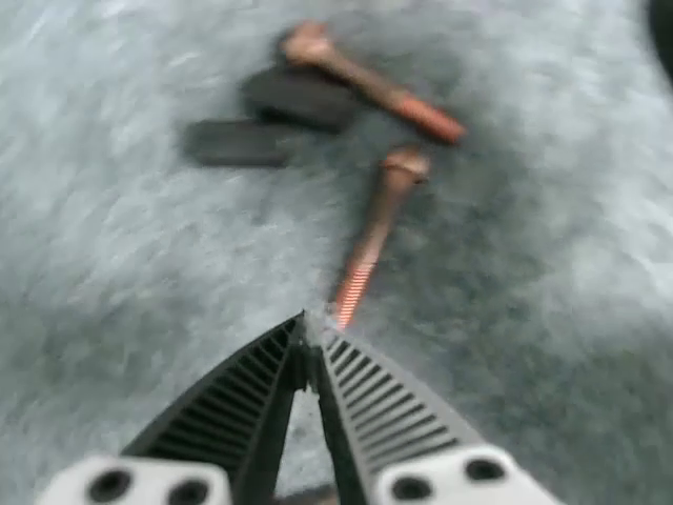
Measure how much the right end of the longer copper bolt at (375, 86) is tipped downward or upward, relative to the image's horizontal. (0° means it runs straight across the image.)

32 degrees down.

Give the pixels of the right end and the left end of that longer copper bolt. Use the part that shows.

(460, 139) and (287, 30)

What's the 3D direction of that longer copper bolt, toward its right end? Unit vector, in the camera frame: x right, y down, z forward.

(0.86, 0.51, 0.07)

